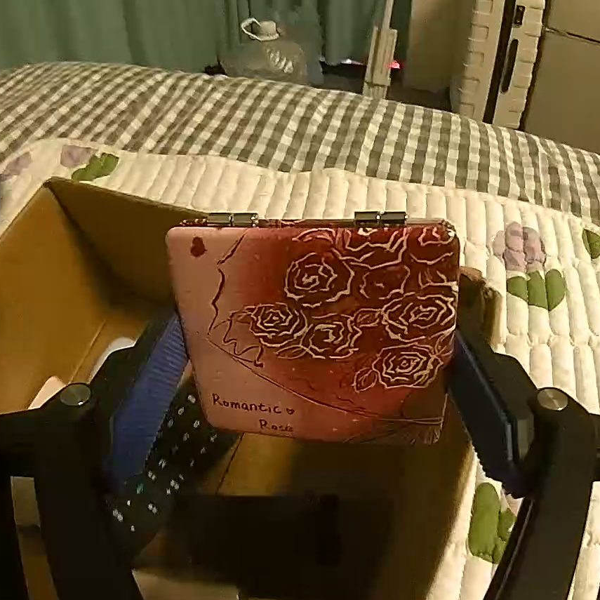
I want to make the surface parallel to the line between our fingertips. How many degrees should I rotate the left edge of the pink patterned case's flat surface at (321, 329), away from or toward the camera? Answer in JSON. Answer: {"turn": "toward", "degrees": 8}
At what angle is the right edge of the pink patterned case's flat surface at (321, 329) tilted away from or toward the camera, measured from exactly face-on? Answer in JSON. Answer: {"direction": "toward", "degrees": 7}
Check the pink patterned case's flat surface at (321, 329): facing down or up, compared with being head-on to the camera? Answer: Down.
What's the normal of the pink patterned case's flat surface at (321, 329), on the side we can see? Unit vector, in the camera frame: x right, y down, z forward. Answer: [-0.16, 0.42, -0.90]
